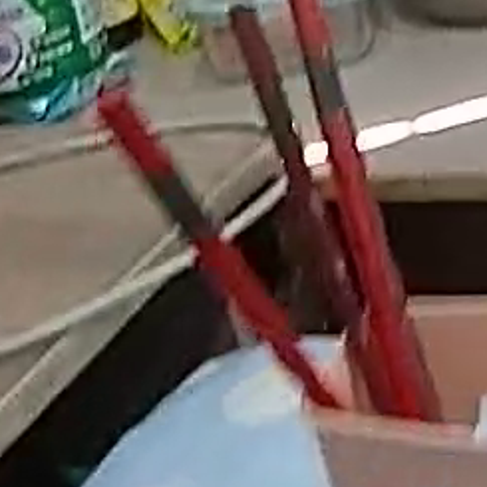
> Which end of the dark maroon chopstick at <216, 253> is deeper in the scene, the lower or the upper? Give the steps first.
Ends: upper <102, 91>; lower <335, 413>
Axis, lower to upper (right, down, forward): x=-0.50, y=-0.69, z=-0.52
Result: Lower
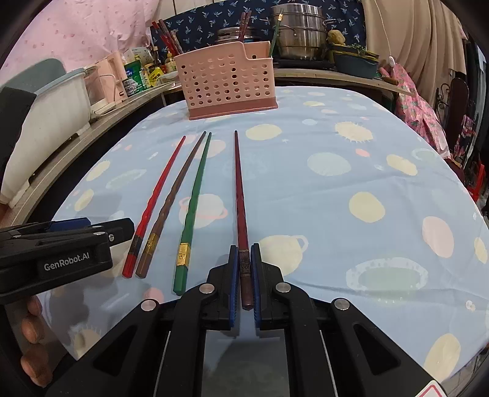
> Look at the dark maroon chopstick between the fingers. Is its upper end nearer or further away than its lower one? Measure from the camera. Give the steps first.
Ends: upper <235, 130>; lower <248, 310>
Axis, lower to upper (right, down, forward): x=-0.06, y=-0.65, z=0.76
Result: Further away
